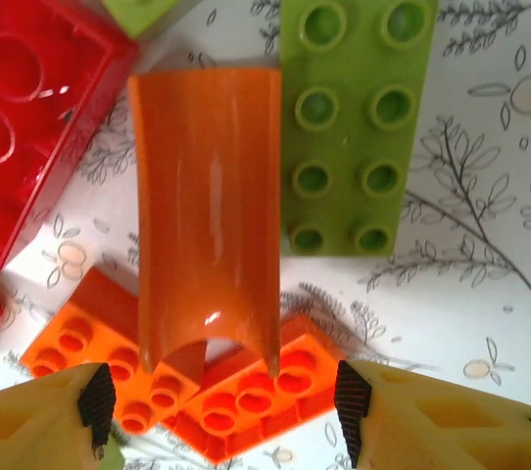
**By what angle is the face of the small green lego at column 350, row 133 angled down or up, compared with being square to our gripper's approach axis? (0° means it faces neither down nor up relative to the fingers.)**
1° down

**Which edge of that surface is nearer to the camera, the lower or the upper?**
upper

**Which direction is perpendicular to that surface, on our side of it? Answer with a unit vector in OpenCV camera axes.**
[0.03, 0.43, -0.90]

